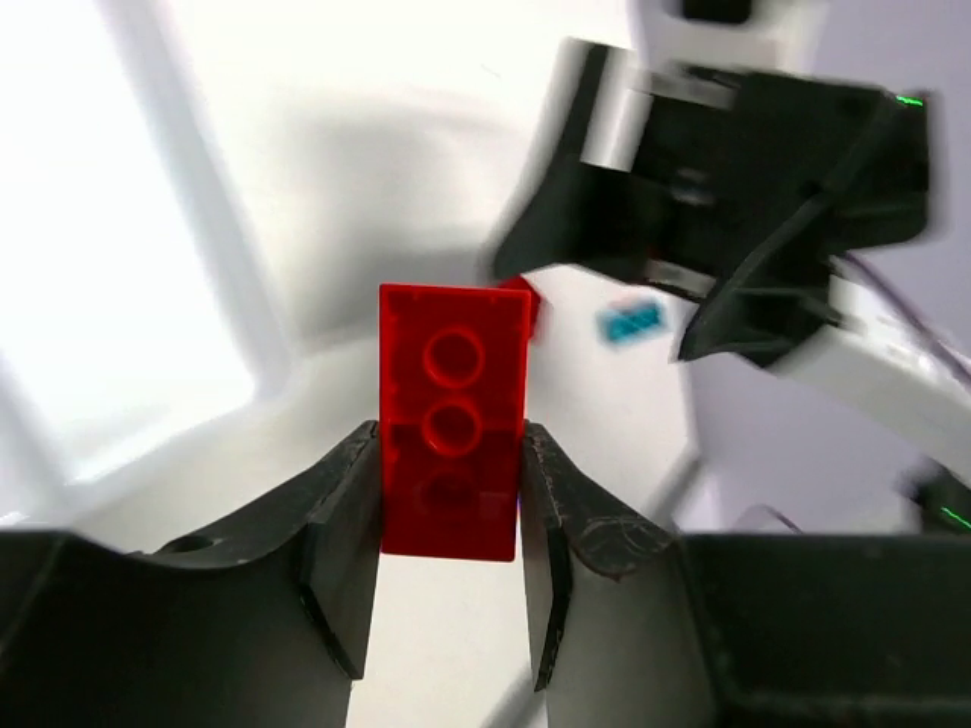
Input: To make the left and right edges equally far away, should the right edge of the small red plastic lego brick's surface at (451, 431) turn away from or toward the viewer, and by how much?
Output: 0 degrees
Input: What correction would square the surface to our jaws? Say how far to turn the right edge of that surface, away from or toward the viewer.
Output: turn it 3 degrees toward the viewer
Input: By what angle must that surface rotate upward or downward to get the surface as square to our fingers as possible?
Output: turn it 45 degrees down
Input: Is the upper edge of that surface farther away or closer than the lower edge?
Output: closer
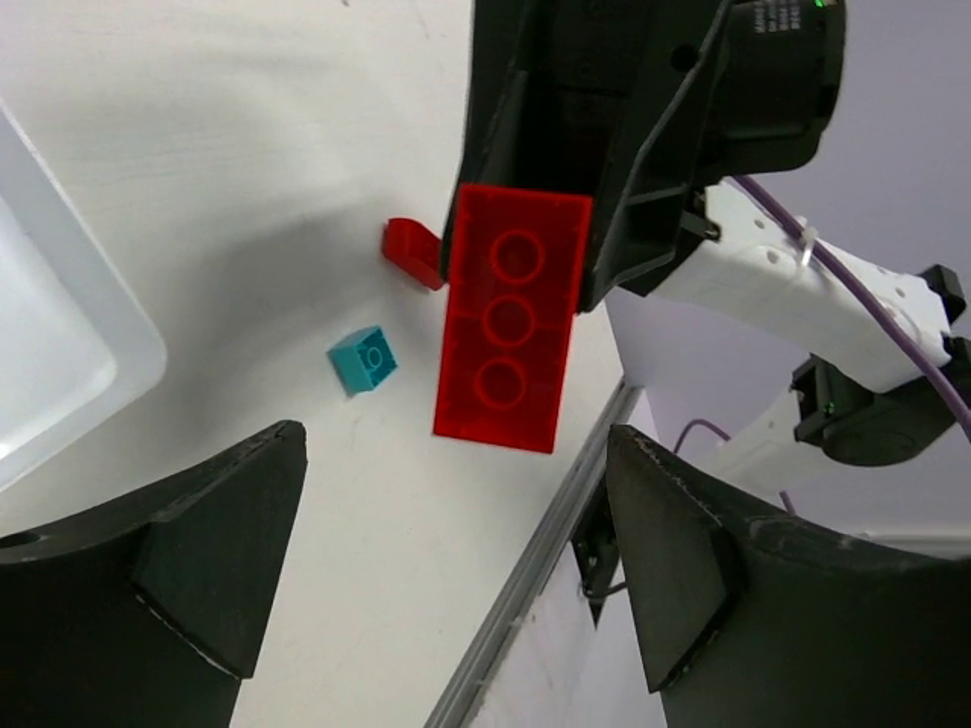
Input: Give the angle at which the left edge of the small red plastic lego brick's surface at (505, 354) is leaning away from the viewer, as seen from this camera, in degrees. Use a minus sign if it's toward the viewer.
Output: 7
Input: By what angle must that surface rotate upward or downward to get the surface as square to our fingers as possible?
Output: turn it 42 degrees down
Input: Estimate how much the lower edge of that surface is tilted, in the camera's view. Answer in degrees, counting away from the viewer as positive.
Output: 8
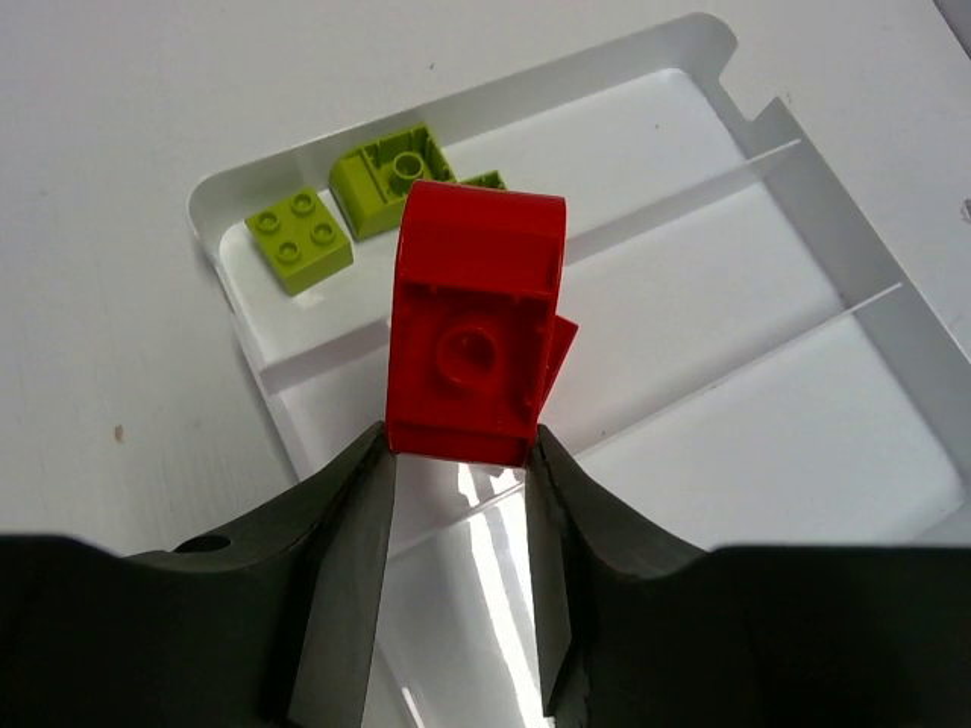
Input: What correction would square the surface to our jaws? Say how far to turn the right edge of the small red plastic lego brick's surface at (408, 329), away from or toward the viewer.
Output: turn it 5 degrees away from the viewer
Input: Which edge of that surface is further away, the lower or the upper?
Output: lower
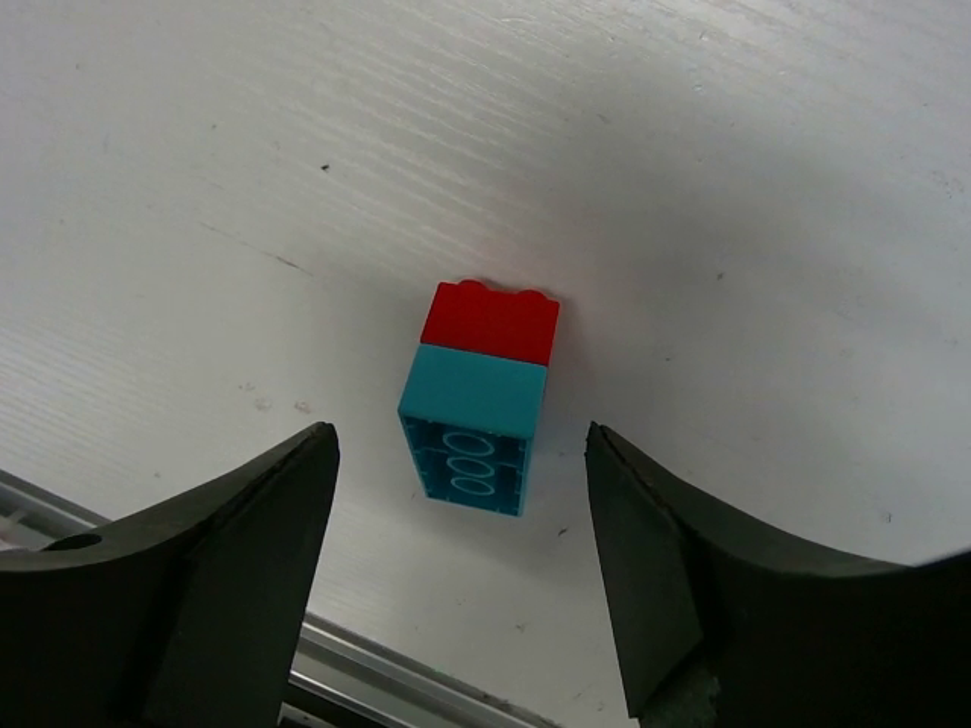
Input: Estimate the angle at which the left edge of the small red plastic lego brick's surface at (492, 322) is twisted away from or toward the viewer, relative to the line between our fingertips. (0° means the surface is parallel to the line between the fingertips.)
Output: 1 degree away
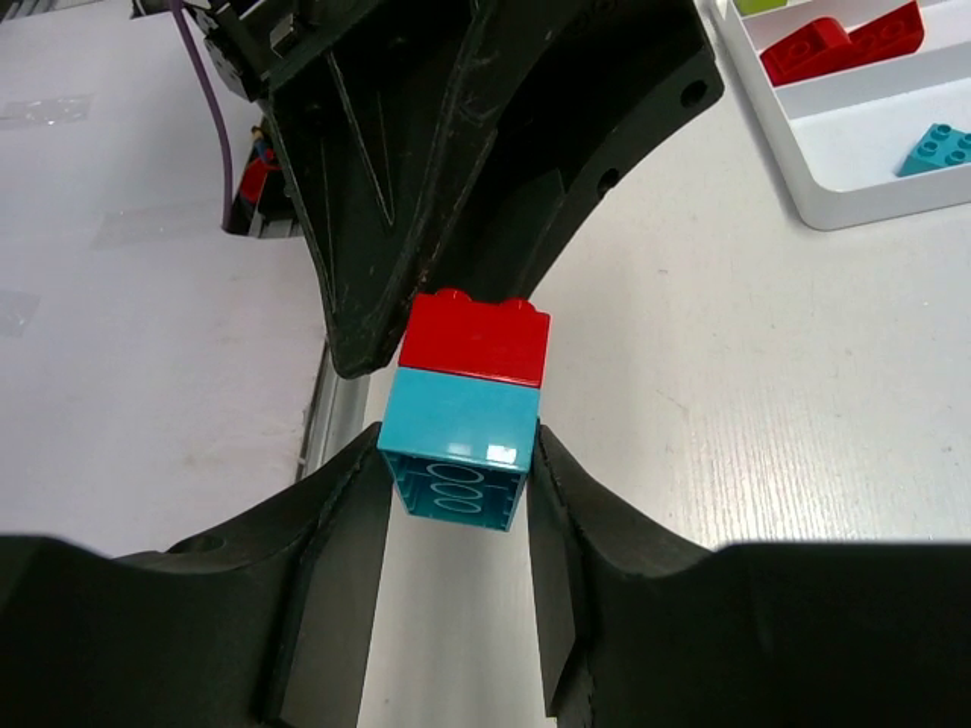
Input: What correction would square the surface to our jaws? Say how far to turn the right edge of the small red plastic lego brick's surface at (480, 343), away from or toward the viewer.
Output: turn it 3 degrees toward the viewer
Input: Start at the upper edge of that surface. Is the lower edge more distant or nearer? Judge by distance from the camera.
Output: nearer
